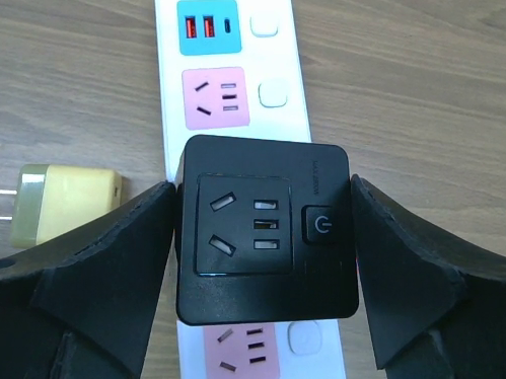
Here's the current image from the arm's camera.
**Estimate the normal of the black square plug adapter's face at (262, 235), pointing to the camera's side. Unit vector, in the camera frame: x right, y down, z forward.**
(0.21, -0.20, -0.96)

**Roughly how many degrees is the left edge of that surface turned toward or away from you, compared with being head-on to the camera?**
toward by 13 degrees

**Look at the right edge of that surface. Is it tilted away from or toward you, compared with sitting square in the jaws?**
away

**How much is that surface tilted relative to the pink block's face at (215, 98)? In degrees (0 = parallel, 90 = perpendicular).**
10 degrees

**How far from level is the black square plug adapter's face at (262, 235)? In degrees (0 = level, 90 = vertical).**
10 degrees

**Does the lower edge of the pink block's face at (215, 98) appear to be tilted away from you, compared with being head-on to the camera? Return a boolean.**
false

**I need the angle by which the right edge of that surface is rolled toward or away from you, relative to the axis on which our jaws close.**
away by 8 degrees

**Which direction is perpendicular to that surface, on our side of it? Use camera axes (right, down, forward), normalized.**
(0.07, -0.08, -0.99)

